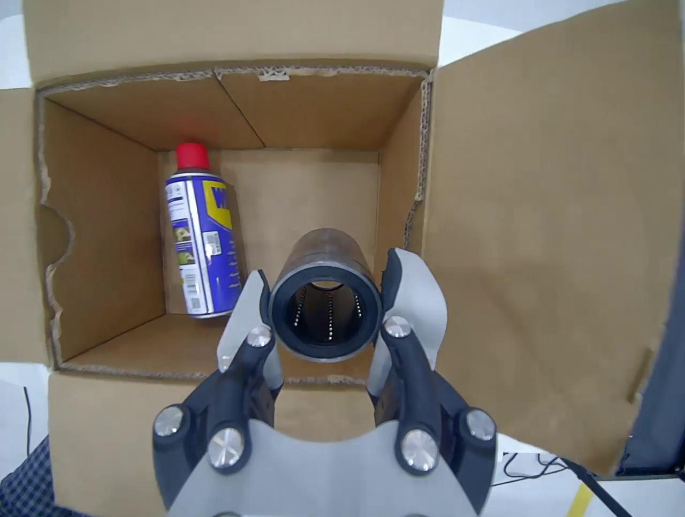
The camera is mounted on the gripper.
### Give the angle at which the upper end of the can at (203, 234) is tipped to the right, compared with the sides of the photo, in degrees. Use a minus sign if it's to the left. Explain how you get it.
Ends: upper (190, 142); lower (215, 317)
Result: -8

